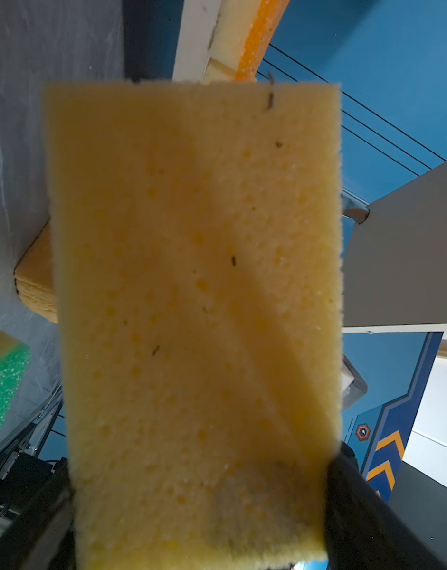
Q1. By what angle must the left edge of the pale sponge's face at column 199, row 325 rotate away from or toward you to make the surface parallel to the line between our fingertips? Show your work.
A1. Normal (right, down, forward): [0.14, 0.09, -0.99]
Line between the fingertips: [1.00, 0.00, 0.06]
Result: turn it 5 degrees away from me

